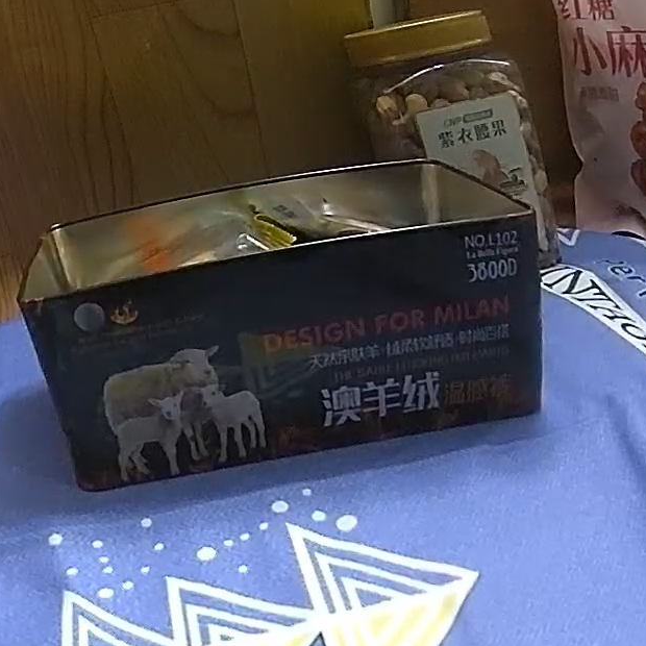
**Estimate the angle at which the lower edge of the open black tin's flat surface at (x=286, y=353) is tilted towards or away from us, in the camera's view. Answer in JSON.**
{"direction": "away", "degrees": 23}

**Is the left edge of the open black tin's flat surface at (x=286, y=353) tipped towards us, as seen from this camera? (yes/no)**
Yes

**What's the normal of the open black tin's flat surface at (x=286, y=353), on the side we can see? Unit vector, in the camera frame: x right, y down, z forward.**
[0.23, 0.35, -0.91]

